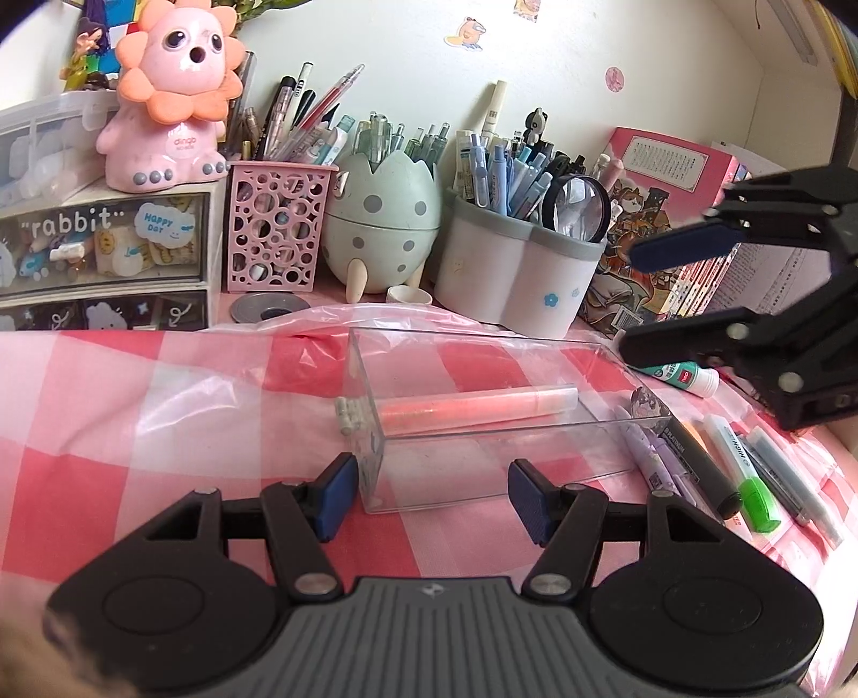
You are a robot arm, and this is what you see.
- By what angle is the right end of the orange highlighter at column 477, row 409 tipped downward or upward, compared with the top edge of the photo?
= 7° upward
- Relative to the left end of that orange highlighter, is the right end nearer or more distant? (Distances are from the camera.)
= more distant
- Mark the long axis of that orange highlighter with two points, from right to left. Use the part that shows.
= column 577, row 396 and column 376, row 421
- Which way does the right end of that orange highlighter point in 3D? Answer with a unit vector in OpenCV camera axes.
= x=0.90, y=-0.03, z=0.43
